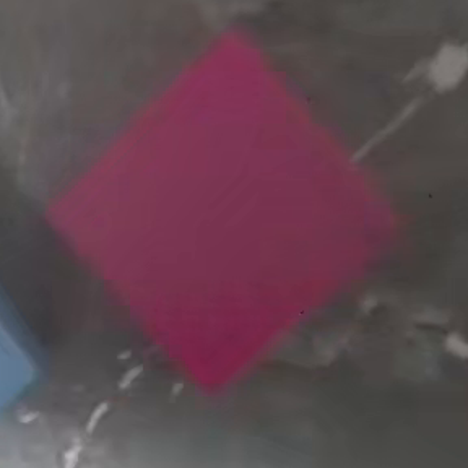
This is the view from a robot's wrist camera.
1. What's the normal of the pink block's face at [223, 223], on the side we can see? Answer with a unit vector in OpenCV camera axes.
[0.08, 0.10, -0.99]
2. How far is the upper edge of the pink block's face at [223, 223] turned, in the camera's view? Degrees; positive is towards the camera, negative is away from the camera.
5
